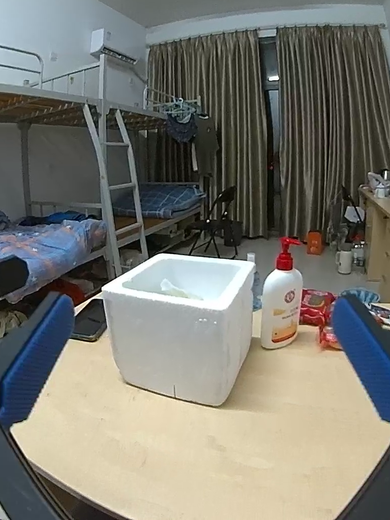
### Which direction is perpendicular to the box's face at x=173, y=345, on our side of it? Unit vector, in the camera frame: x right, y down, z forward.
x=-0.37, y=0.30, z=-0.88

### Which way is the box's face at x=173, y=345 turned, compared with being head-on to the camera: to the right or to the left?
to the left

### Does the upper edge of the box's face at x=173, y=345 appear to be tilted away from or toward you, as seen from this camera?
toward me

